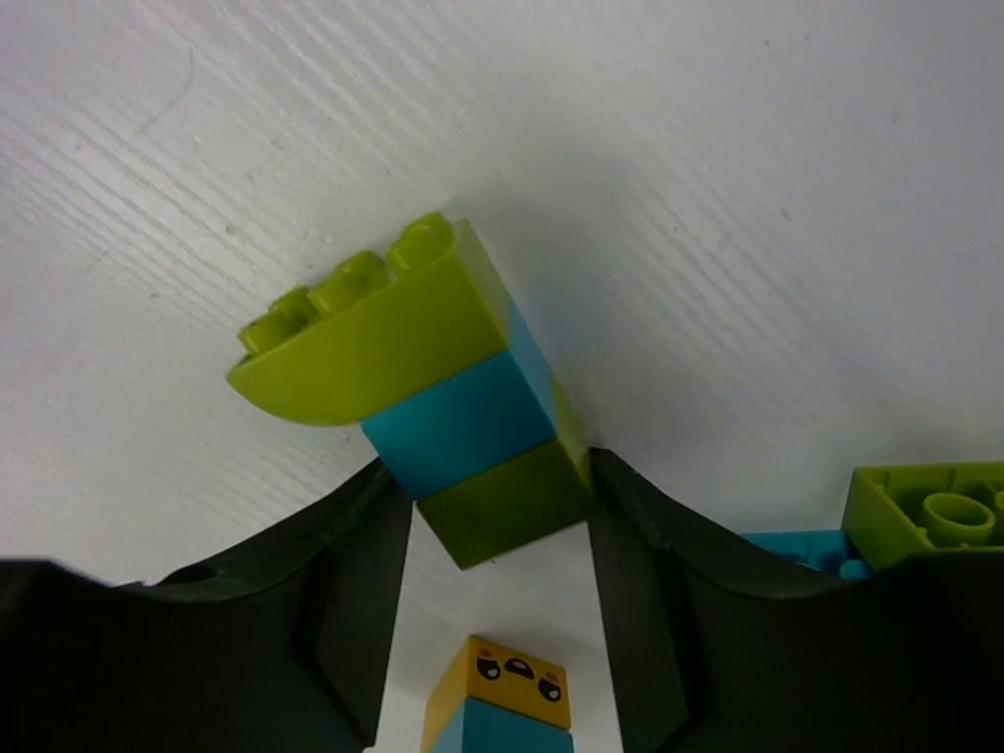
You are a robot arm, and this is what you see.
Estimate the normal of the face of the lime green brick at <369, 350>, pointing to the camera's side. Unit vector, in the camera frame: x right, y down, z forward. [0.06, 0.50, -0.86]
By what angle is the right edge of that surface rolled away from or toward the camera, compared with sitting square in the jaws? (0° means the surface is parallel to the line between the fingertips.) Away from the camera by 4°.
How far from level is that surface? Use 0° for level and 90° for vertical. 6°.
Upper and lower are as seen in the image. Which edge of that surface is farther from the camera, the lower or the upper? The lower edge.
